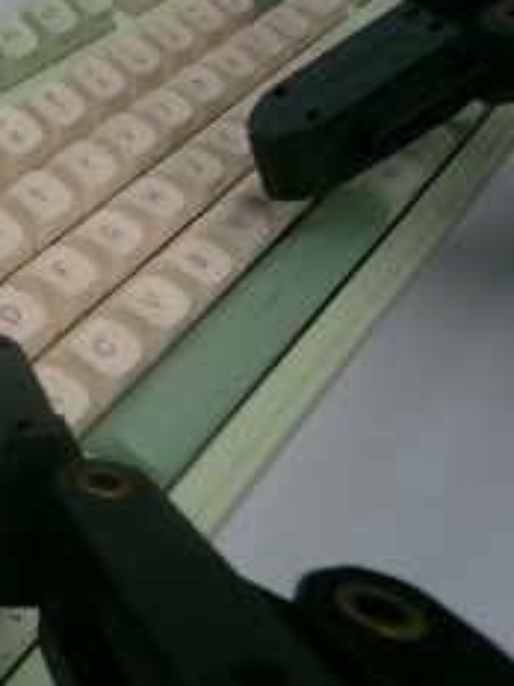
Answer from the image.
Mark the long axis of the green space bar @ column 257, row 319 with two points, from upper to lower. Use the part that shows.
column 444, row 125 and column 109, row 472
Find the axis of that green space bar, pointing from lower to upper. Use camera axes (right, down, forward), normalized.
[0.44, -0.53, 0.72]
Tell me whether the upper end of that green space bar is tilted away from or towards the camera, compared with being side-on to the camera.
Away from the camera.
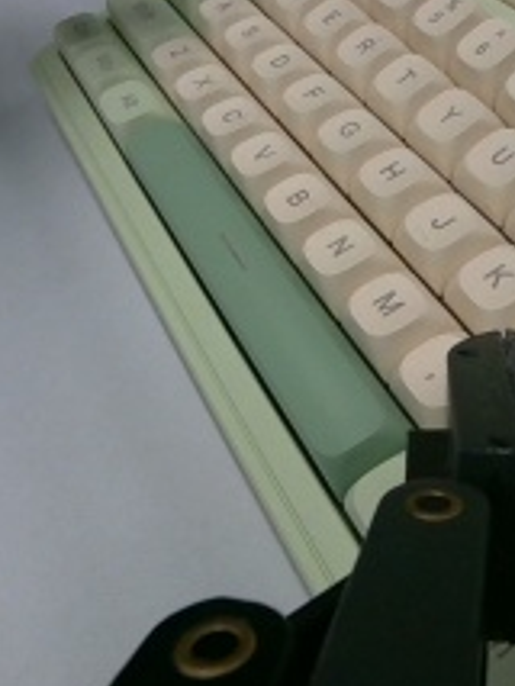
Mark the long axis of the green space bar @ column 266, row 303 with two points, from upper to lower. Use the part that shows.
column 139, row 120 and column 381, row 469
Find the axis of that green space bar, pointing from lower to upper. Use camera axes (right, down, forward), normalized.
[-0.41, -0.65, 0.65]
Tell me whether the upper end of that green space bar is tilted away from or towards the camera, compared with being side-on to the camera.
Away from the camera.
